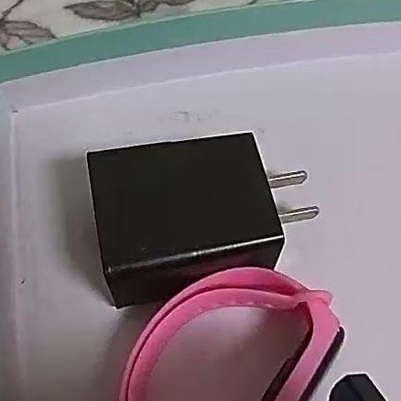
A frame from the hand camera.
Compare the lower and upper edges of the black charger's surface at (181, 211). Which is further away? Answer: upper
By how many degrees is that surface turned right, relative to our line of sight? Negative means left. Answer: 2
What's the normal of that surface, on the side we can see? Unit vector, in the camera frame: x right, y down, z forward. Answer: (0.06, -0.46, -0.89)
